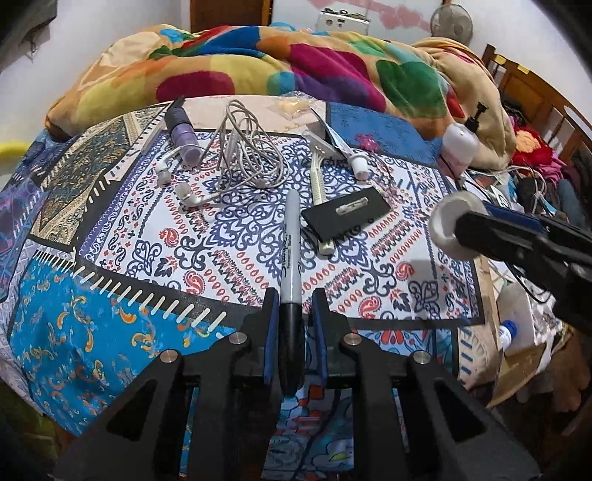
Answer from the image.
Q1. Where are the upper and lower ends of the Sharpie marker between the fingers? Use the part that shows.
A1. [291, 189] and [290, 396]

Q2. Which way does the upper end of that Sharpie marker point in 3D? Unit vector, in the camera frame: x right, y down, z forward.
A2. (0.00, -0.82, 0.57)

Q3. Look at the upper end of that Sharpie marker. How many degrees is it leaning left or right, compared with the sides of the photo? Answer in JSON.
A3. {"direction": "none", "degrees": 0}

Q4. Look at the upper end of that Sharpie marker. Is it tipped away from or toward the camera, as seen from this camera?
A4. Away.

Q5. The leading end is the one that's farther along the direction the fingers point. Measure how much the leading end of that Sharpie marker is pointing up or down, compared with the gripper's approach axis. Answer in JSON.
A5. {"direction": "up", "degrees": 39}

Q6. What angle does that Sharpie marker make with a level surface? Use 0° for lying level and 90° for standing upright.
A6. 4°.

